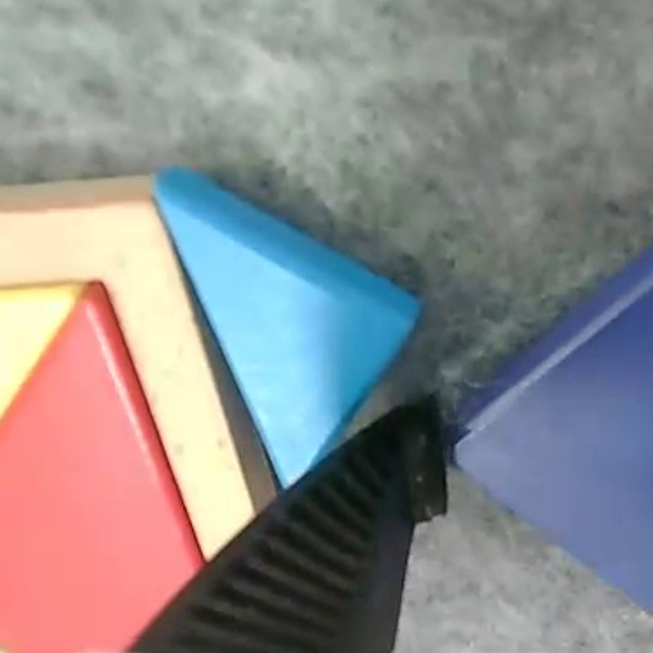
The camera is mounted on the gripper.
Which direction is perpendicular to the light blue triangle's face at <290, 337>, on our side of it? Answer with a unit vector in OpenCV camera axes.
(-0.20, 0.53, -0.82)
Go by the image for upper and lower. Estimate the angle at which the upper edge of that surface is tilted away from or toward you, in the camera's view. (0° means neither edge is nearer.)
toward by 34 degrees
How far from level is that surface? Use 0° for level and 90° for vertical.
2 degrees
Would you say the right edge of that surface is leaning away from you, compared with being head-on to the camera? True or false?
false
